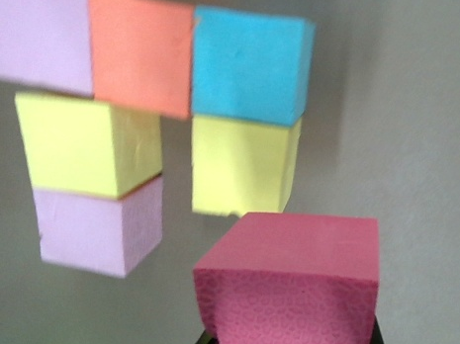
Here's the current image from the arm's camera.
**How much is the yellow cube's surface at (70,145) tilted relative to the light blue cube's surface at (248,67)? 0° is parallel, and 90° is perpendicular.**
1°

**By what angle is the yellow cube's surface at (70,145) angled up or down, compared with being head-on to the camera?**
17° down

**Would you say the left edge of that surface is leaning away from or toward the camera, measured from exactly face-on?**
away from the camera

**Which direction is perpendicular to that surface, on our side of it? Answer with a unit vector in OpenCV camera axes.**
(-0.28, 0.29, -0.92)

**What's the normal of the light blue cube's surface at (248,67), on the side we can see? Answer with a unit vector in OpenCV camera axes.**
(-0.29, 0.30, -0.91)

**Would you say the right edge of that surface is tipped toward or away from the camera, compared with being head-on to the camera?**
toward the camera

